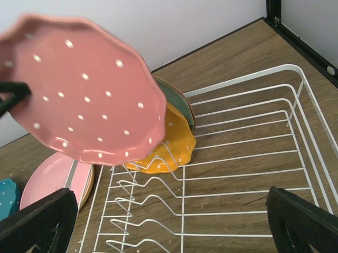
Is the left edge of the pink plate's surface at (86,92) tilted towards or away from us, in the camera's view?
Away
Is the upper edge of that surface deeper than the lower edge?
No
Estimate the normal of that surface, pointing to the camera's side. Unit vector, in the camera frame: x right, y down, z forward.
(-0.13, 0.60, -0.79)
